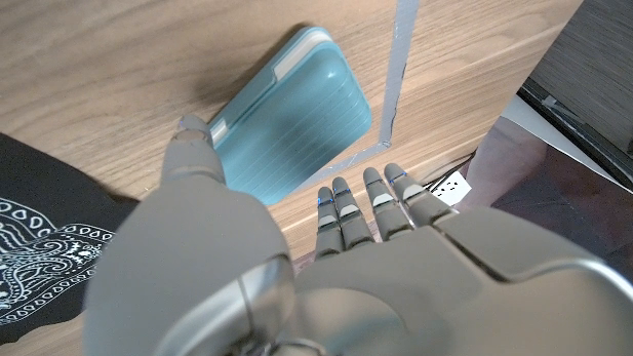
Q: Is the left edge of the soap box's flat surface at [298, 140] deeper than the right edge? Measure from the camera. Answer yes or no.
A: No
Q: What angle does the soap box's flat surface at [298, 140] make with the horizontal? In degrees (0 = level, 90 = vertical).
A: 4 degrees
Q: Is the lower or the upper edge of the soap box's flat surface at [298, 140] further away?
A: The lower edge
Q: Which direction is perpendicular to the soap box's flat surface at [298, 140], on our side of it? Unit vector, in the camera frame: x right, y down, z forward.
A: (0.34, 0.75, -0.56)
